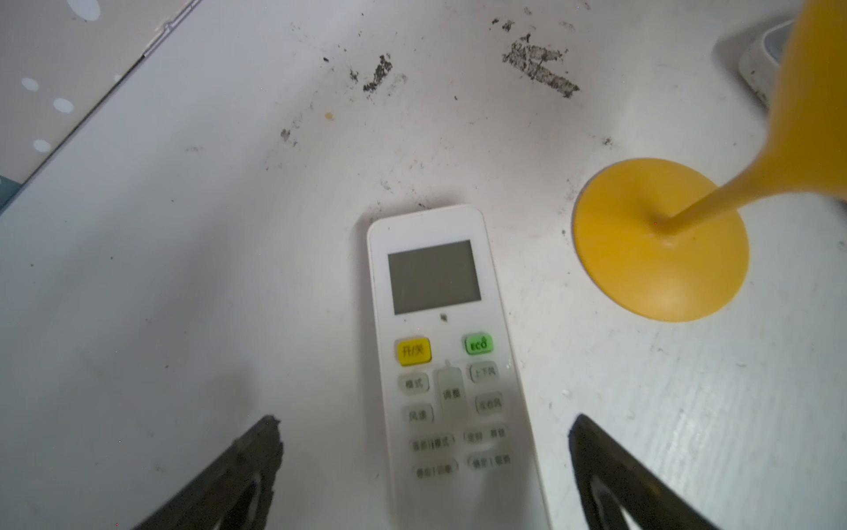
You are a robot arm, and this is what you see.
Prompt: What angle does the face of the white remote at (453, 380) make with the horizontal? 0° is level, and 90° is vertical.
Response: 1°

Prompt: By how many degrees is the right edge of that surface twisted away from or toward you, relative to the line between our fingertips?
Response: 5° toward

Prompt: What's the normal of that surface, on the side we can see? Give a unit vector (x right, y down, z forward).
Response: (-0.07, -0.25, -0.97)

